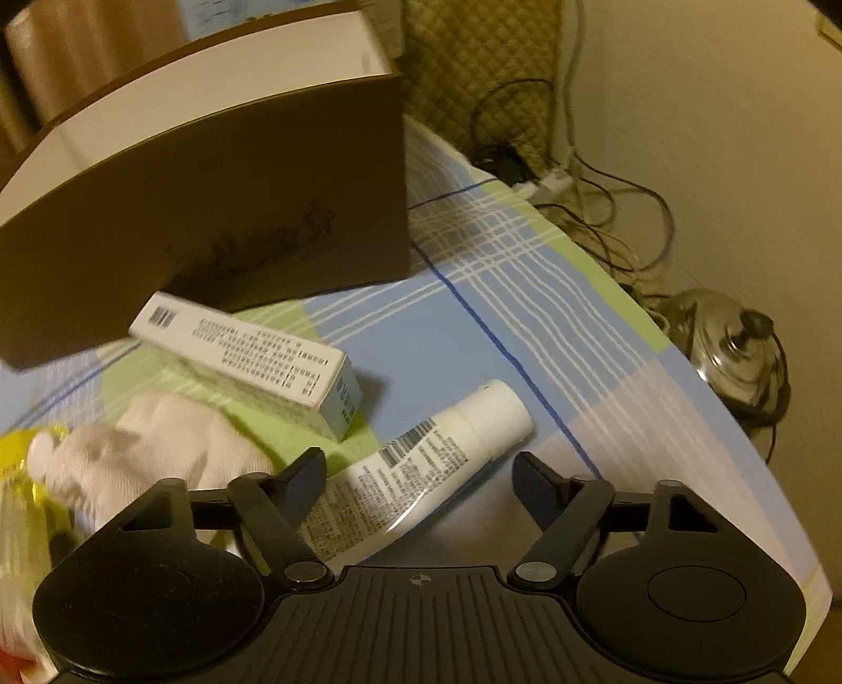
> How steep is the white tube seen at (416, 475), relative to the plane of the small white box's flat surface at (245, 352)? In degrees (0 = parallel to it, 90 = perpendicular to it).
2 deg
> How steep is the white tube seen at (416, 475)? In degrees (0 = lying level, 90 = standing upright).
1 deg
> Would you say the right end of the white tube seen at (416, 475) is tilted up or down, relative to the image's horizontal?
Up
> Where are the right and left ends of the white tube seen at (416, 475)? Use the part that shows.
(517, 396) and (311, 548)
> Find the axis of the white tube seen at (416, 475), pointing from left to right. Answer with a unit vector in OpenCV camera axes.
(0.80, -0.53, 0.29)
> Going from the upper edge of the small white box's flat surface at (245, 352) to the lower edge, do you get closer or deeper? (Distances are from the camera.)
Closer
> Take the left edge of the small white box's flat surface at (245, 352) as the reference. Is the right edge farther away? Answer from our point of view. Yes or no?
No
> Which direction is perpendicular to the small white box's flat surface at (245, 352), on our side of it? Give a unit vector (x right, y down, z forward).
(-0.07, -0.50, -0.87)
